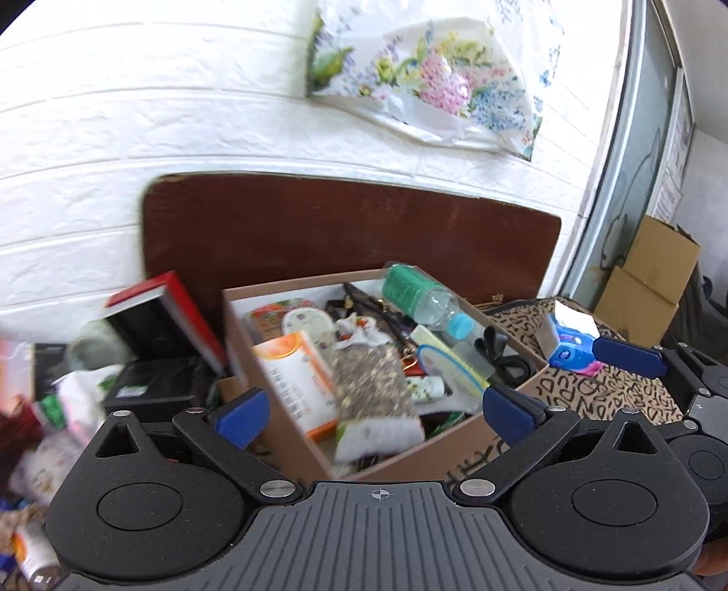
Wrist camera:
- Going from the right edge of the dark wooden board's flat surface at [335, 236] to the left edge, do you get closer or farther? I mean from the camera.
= Closer
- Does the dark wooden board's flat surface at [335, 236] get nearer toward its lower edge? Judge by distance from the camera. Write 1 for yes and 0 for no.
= 0
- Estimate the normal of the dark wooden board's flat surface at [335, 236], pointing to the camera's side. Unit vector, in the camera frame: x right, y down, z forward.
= x=0.50, y=0.46, z=-0.74
